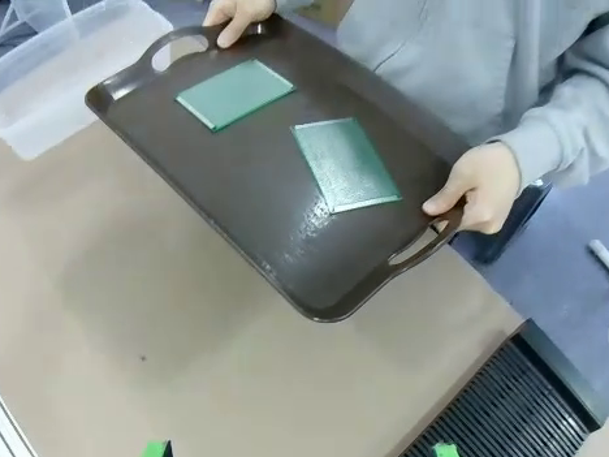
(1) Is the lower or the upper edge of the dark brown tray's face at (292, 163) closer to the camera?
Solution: Lower.
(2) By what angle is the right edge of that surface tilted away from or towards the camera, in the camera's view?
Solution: Away by 7 degrees.
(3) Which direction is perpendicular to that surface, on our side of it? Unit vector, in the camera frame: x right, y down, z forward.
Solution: x=0.11, y=-0.54, z=-0.83
